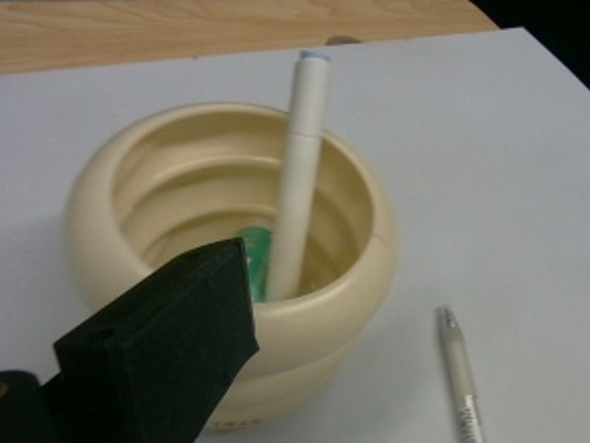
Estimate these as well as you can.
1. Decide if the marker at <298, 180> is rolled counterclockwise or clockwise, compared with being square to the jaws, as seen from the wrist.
clockwise
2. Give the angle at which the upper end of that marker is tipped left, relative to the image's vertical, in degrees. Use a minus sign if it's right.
-8
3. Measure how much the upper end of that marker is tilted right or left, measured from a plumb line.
left by 6°
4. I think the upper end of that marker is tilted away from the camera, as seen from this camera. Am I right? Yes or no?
no
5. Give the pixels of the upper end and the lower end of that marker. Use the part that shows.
<316, 53> and <280, 301>
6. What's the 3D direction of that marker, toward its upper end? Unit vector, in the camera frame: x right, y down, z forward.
x=0.14, y=-0.94, z=-0.30
